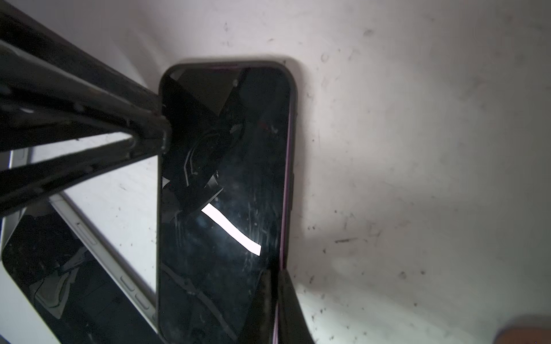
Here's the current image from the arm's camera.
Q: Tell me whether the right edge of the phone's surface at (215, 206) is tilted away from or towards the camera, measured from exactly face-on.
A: towards the camera
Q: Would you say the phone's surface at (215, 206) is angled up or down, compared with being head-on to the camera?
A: down
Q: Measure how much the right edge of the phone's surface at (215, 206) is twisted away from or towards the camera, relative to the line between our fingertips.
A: 14° towards the camera
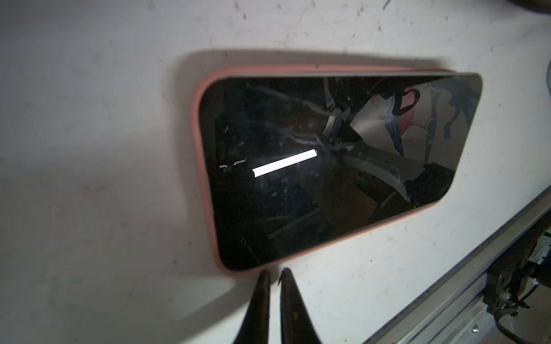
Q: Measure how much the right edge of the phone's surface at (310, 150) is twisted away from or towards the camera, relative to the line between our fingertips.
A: 21° away from the camera
